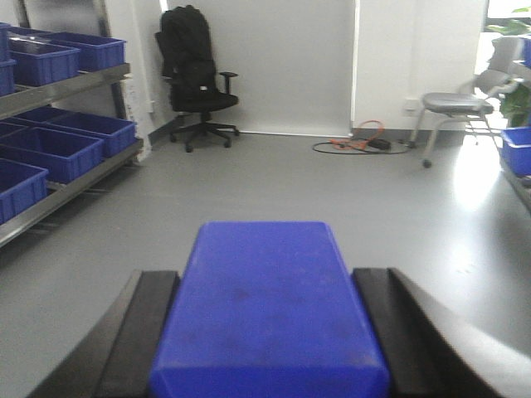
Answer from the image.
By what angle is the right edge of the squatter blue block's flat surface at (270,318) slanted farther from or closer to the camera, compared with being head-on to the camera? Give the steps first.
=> Normal (right, down, forward): x=-0.02, y=-0.90, z=-0.43
Result: 1 degree closer
